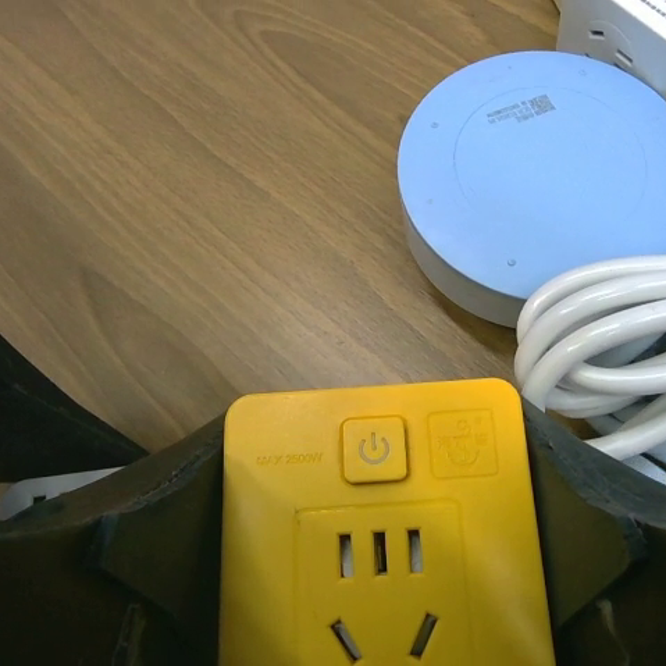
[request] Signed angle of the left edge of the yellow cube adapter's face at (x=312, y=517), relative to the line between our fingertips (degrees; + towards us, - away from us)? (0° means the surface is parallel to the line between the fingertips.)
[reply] 0
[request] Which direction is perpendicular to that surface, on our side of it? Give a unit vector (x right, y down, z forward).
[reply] (-0.12, -0.39, -0.91)
